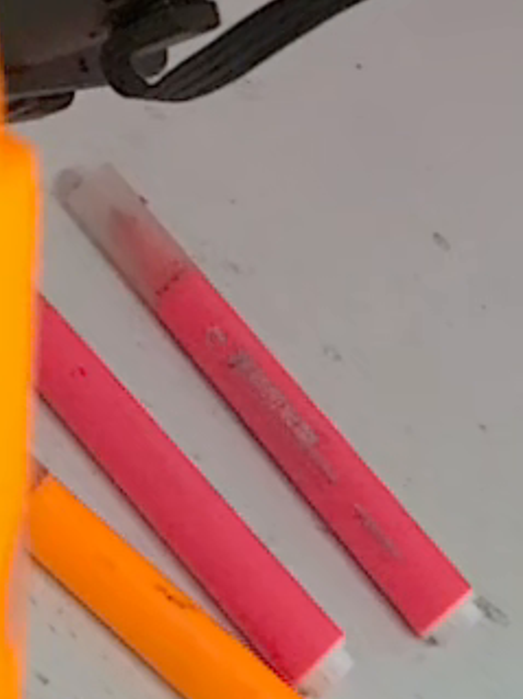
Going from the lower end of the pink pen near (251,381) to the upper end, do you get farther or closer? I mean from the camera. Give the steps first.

Ends: upper (71,165); lower (452,623)
Axis, lower to upper (right, down, forward): (-0.64, -0.73, 0.22)
Result: farther

